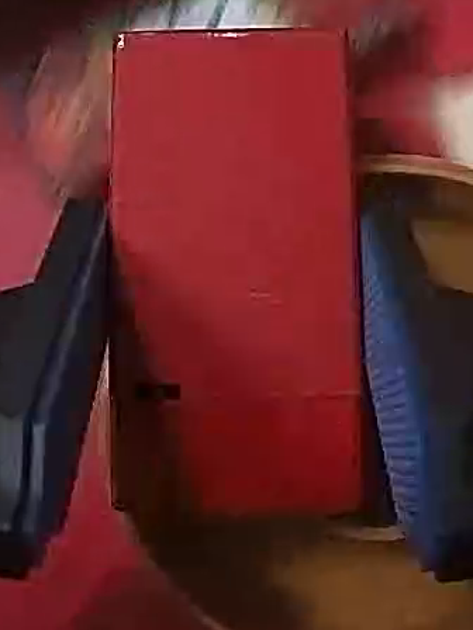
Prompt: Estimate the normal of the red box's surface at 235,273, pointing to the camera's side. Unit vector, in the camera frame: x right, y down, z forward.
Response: [-0.05, 0.05, -1.00]

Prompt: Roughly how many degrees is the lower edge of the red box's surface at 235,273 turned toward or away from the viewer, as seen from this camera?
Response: 0 degrees

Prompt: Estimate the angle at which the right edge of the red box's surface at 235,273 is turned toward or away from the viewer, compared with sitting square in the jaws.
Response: 3 degrees toward the viewer

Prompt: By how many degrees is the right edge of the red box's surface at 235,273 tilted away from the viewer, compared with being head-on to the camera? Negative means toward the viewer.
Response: -3

